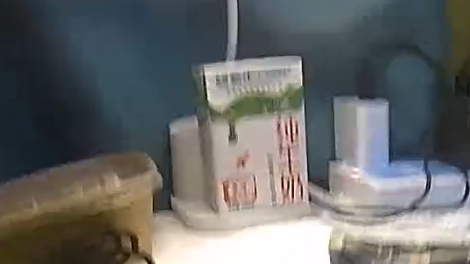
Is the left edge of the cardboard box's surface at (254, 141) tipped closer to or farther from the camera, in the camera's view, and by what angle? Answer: Closer by 15 degrees
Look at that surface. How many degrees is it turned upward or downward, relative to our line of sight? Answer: Down by 7 degrees
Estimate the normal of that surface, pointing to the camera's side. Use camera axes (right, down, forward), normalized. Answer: [0.23, 0.10, -0.97]
